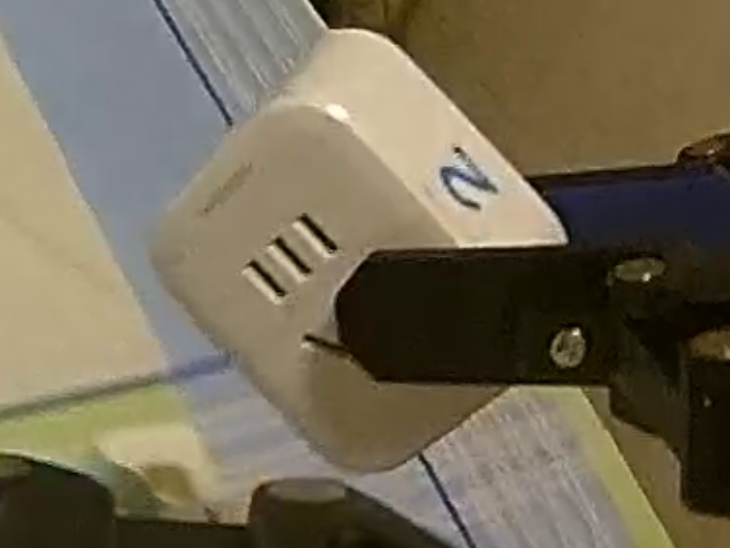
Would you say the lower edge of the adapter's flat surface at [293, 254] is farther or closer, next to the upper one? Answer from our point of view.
farther
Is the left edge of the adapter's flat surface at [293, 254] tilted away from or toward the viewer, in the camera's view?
away
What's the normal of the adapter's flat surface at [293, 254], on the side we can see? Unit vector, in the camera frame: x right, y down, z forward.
x=-0.30, y=0.38, z=-0.87
